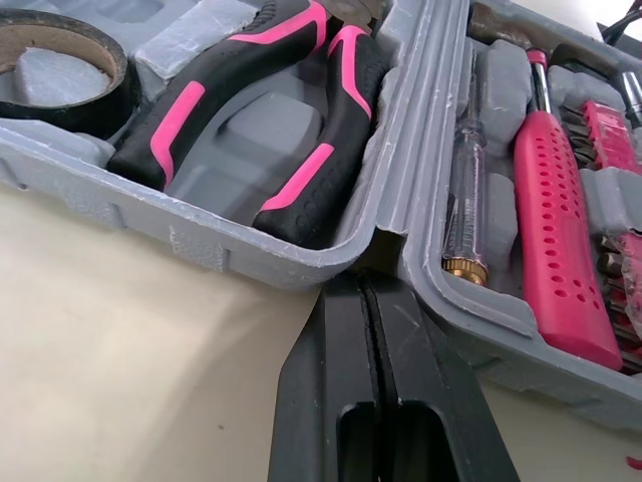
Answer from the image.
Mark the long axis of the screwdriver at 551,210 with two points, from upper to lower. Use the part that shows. 527,52 and 574,369
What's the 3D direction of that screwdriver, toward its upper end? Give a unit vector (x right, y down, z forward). x=0.28, y=-0.72, z=0.64
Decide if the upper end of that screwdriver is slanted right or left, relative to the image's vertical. left
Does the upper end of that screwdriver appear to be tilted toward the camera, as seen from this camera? no
